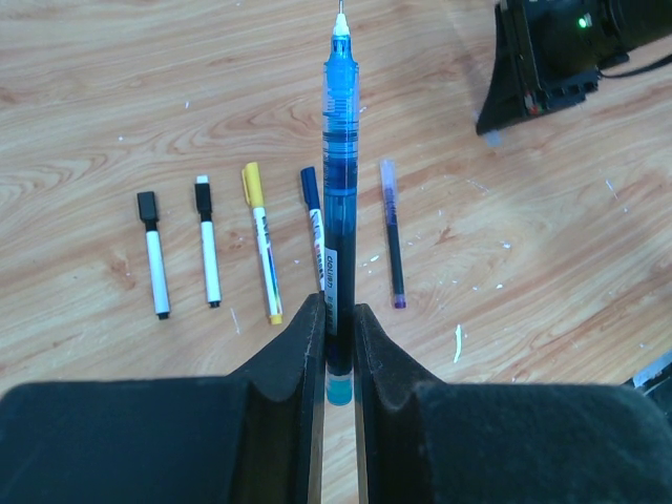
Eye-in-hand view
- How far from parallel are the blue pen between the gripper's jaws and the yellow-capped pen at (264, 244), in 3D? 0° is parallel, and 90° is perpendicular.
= 36°
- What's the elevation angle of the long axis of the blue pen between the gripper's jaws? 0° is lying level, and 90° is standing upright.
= 35°
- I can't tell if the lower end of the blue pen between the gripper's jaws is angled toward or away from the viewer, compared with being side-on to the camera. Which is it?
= away
